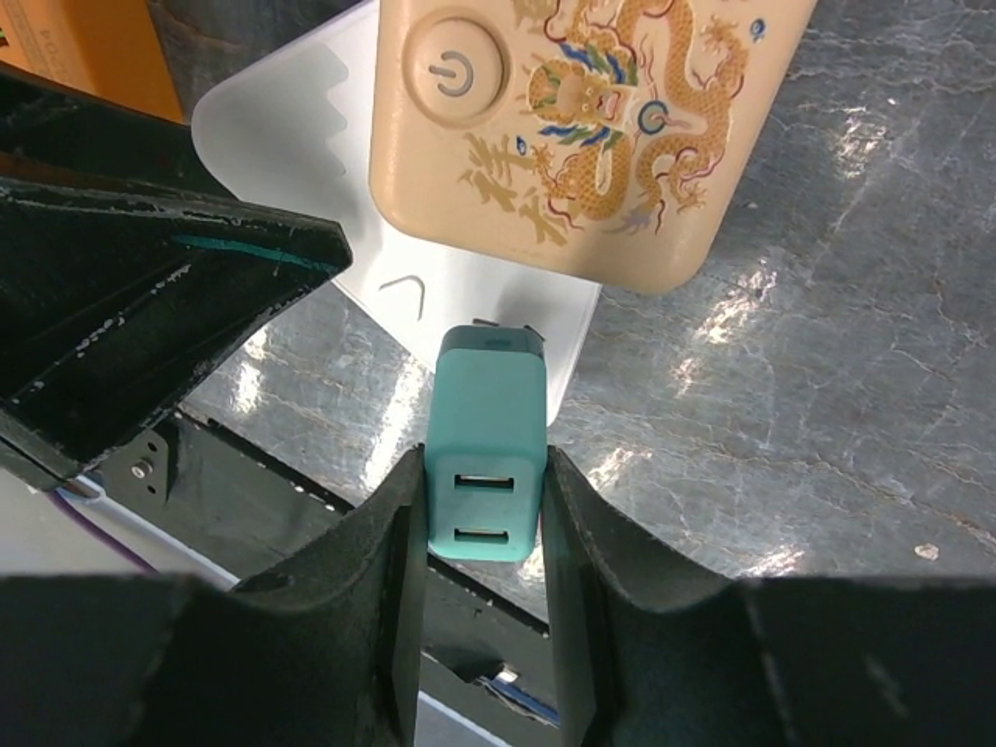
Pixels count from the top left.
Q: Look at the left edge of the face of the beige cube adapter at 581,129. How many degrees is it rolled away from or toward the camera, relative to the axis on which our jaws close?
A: away by 10°
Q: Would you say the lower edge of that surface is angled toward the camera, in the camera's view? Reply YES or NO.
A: NO
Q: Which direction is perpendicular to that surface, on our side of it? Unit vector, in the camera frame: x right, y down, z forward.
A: [-0.16, 0.57, -0.80]
